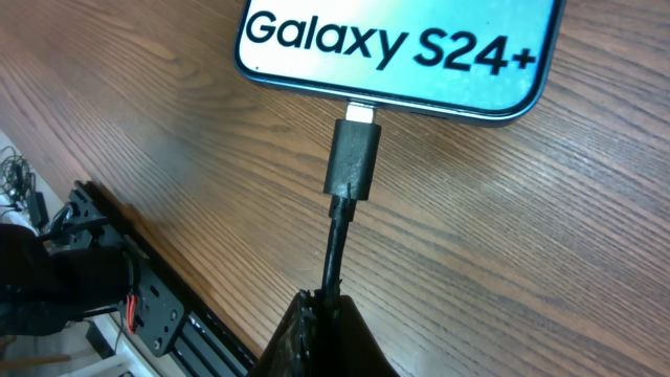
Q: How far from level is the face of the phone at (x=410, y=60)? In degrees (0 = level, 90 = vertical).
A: 14 deg
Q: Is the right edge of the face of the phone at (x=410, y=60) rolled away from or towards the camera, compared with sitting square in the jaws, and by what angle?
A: Towards by 12 deg
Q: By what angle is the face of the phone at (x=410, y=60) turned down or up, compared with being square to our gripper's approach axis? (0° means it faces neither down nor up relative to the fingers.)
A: Up by 22 deg
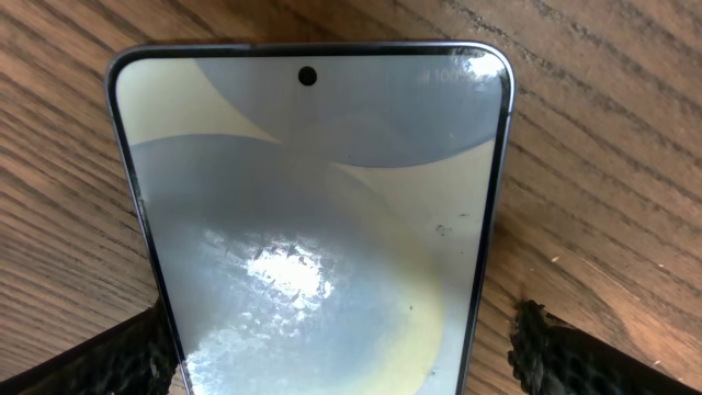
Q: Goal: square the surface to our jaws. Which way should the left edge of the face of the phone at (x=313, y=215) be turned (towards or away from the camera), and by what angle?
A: Turn it away from the camera by 1 deg
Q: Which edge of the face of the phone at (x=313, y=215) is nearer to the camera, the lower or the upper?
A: Upper
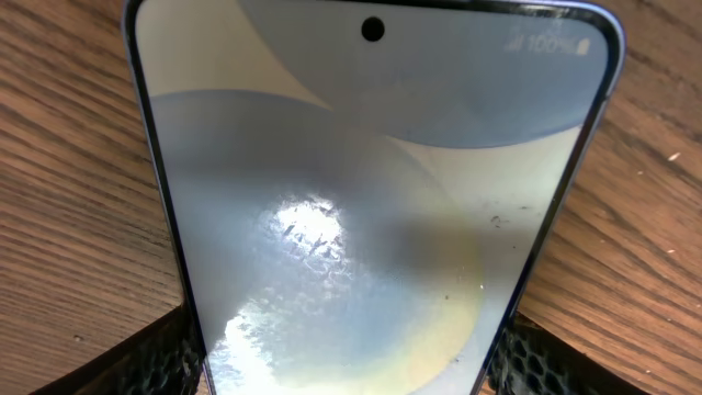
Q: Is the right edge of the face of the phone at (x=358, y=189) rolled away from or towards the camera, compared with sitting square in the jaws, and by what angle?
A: Towards by 2 deg
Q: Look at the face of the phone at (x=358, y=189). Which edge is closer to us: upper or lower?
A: Upper
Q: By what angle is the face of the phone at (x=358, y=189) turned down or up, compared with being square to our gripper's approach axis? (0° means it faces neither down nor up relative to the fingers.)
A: Down by 5 deg
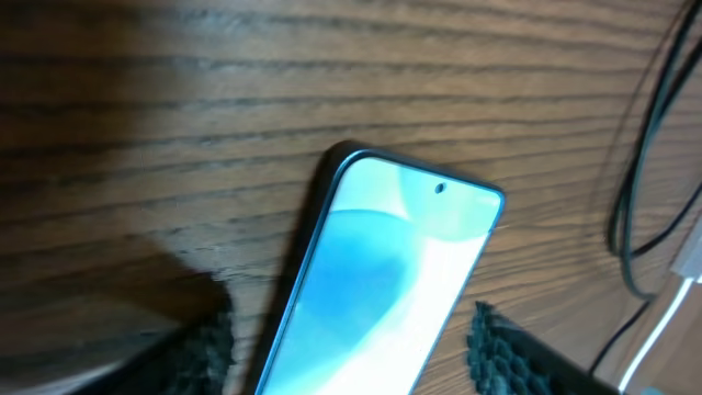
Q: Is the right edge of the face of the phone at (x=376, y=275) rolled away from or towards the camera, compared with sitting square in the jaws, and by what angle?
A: Away by 29 deg
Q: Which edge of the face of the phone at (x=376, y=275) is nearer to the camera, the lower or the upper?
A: Upper
